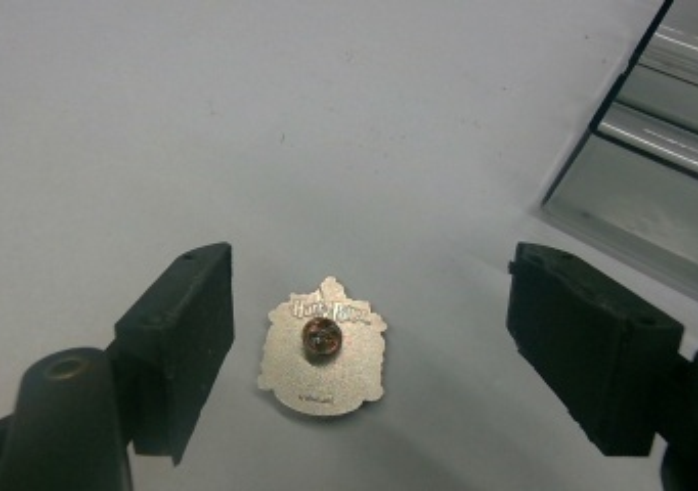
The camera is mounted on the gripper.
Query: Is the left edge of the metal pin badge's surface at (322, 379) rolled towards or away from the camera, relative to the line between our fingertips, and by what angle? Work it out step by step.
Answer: Normal (right, down, forward): (-0.01, -0.52, -0.85)
Line between the fingertips: (1.00, 0.01, 0.05)
Result: 3 deg away
